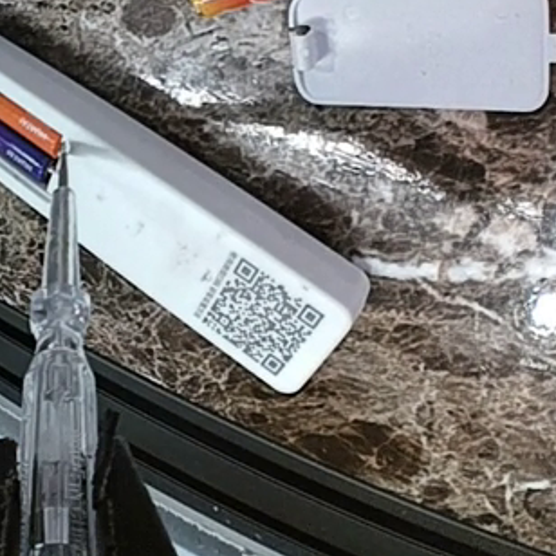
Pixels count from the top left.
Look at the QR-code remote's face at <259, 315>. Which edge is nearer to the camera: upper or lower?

Upper

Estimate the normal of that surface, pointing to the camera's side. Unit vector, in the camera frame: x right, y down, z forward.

(-0.34, 0.46, -0.82)

